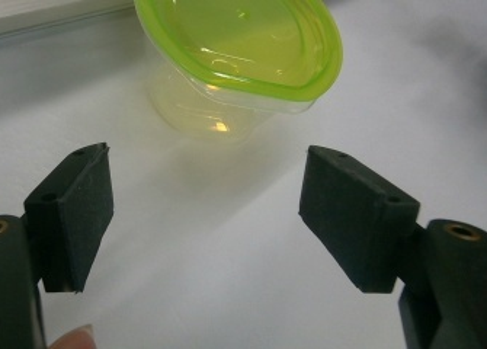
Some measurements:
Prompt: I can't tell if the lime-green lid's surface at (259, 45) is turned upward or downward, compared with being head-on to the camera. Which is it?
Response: up

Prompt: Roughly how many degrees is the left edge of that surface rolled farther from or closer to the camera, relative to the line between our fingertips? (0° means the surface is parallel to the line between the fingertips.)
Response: 12 degrees closer

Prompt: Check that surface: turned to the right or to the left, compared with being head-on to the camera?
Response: right

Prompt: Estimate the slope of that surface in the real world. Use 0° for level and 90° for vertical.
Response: 8 degrees

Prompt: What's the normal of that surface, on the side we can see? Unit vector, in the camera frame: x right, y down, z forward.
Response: [0.36, -0.34, -0.87]

